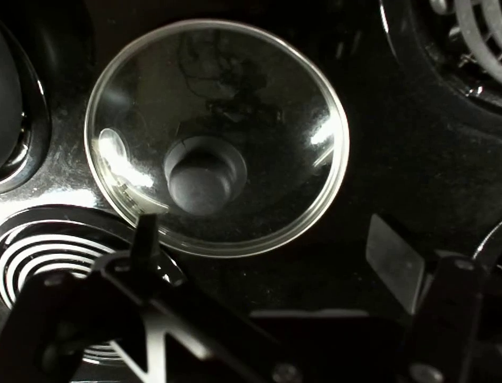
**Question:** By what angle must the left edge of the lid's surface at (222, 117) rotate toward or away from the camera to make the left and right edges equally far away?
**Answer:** turn it 5 degrees toward the camera

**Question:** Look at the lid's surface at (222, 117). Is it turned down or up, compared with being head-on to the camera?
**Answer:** down

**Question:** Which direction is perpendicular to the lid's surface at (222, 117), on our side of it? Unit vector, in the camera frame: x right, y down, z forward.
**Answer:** x=-0.02, y=0.57, z=-0.82

